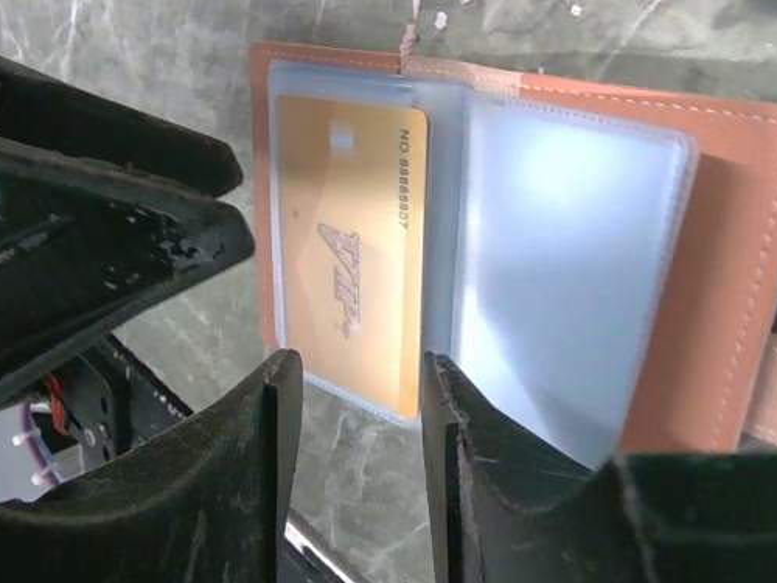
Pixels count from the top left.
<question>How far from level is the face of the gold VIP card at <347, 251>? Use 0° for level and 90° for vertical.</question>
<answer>1 degree</answer>
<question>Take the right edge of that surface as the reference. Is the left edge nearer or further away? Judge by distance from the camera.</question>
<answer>Further away</answer>
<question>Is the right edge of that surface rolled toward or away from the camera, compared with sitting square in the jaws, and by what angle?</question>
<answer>Toward by 41 degrees</answer>
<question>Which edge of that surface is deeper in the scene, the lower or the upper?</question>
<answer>Lower</answer>
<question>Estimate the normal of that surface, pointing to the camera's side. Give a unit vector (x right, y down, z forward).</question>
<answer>x=-0.66, y=0.28, z=-0.70</answer>
